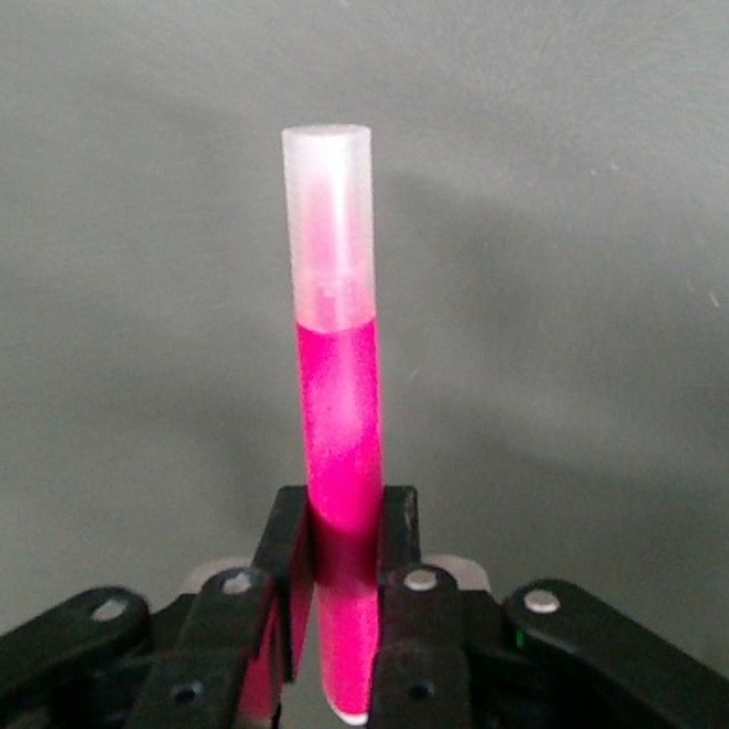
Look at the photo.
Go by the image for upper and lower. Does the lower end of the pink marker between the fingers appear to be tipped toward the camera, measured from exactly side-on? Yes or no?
No.

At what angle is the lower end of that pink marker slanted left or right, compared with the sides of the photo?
3 deg right.

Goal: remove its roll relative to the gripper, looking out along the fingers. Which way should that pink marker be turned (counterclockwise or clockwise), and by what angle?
0 deg.

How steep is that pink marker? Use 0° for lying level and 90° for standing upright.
0 deg.

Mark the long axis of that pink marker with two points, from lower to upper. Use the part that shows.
(355, 724) and (326, 126)

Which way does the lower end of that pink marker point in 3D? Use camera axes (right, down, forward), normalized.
x=0.03, y=0.91, z=0.41

